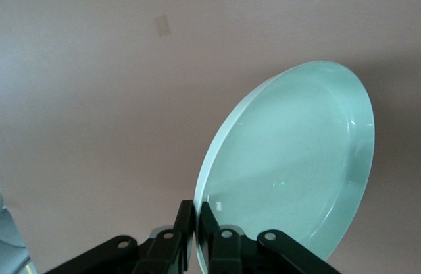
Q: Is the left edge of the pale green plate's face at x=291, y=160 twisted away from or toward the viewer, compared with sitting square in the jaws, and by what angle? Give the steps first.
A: Normal (right, down, forward): [0.32, 0.34, -0.88]
Line between the fingertips: [1.00, -0.02, -0.01]
Result: 19° toward the viewer.
